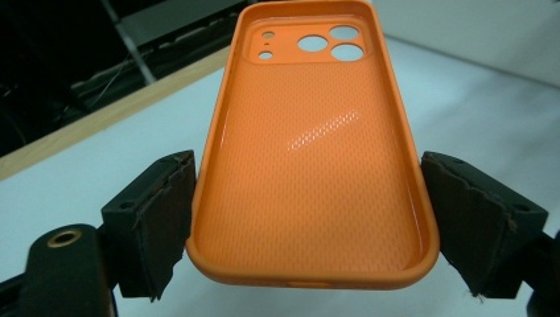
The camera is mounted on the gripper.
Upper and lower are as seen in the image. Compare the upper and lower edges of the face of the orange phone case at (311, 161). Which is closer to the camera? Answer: Lower.
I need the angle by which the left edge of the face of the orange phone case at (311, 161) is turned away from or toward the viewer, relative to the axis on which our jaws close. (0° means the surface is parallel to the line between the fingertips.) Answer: 6° away.
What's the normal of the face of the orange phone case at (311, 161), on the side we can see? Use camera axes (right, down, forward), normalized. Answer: x=-0.10, y=-0.54, z=-0.84
